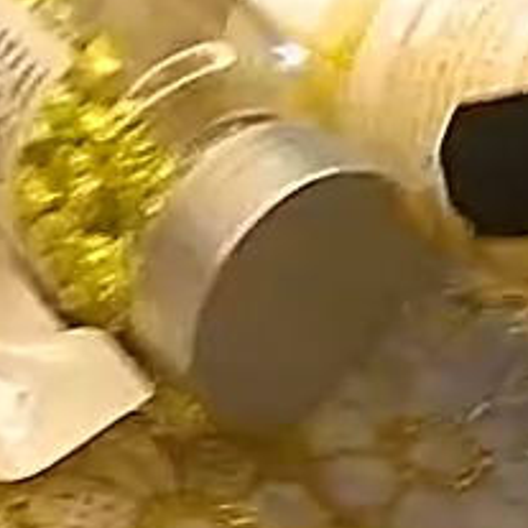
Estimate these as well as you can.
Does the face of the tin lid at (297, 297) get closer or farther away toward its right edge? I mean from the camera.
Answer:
Farther away.
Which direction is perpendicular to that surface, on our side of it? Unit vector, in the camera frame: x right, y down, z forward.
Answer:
x=0.59, y=0.46, z=-0.66
